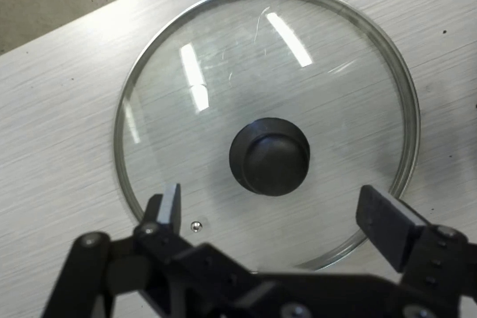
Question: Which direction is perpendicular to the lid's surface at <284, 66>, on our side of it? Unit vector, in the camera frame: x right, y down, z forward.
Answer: x=0.09, y=0.26, z=-0.96

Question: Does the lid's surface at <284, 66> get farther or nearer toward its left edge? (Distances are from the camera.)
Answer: Nearer.

